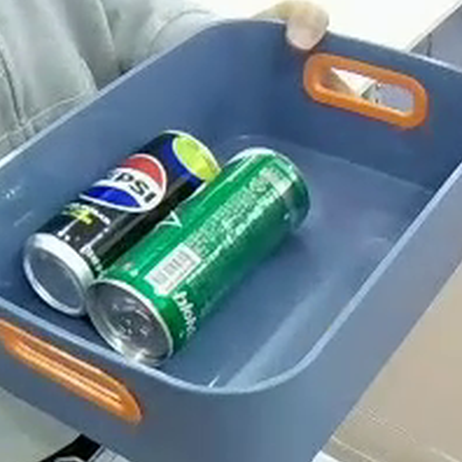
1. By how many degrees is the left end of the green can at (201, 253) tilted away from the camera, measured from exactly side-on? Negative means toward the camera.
-37
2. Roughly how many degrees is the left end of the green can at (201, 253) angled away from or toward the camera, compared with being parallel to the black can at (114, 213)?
Away from the camera by 2°
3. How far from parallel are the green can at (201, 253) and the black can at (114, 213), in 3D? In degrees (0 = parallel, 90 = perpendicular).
2°
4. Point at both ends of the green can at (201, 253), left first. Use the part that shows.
(110, 343) and (293, 165)
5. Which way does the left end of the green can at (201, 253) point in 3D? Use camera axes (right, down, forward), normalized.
(-0.56, 0.55, -0.63)
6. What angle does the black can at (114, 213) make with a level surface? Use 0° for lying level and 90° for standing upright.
4°
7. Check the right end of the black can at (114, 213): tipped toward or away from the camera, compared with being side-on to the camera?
Away from the camera
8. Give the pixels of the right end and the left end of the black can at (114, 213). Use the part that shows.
(200, 142) and (30, 287)
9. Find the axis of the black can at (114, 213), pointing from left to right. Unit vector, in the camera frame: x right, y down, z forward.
(0.53, -0.53, 0.66)
